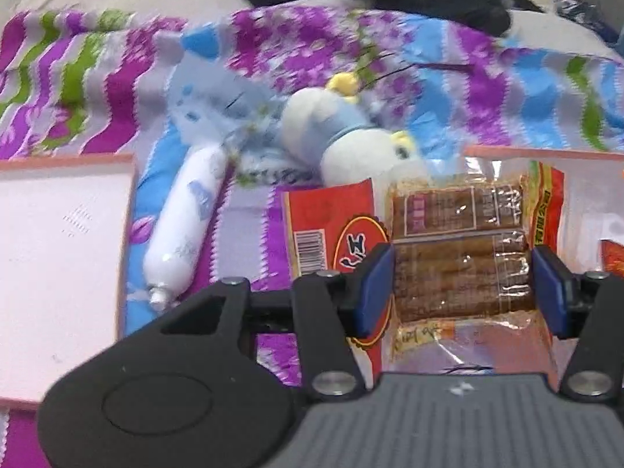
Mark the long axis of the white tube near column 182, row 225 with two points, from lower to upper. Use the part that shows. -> column 154, row 310 and column 216, row 143
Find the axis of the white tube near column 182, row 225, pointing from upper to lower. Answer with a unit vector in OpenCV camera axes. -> [-0.12, 0.78, -0.62]
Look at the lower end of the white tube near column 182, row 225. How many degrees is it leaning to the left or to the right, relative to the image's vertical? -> 20° to the left
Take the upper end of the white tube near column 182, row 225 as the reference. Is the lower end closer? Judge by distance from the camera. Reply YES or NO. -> YES
